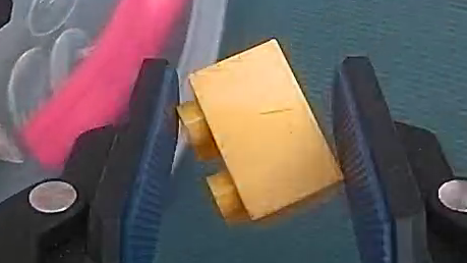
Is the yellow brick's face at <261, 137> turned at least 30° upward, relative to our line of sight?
No.
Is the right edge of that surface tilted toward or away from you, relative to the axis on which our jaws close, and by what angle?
6° toward me.
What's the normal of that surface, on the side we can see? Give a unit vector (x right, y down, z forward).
(-0.12, -0.26, -0.96)
